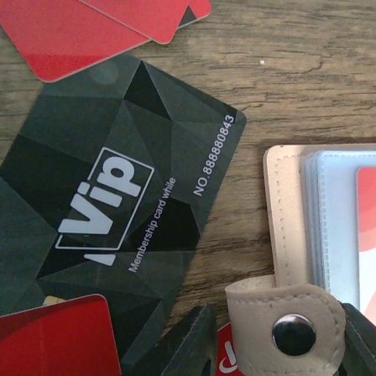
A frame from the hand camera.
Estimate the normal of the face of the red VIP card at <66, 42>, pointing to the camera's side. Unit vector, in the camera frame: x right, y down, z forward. x=0.11, y=-0.04, z=-0.99
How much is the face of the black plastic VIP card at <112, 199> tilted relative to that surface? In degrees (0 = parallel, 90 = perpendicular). 3°
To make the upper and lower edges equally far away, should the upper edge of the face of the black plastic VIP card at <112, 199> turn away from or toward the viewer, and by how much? turn it toward the viewer by 3°
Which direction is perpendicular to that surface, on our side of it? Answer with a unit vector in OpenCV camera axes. x=0.11, y=-0.08, z=-0.99
